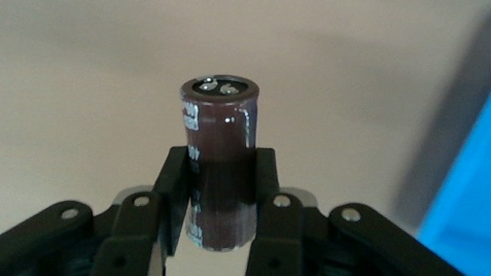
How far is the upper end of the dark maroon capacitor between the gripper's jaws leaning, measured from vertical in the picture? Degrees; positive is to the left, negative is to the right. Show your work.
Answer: Ends: upper (219,75); lower (223,250)
Result: 1
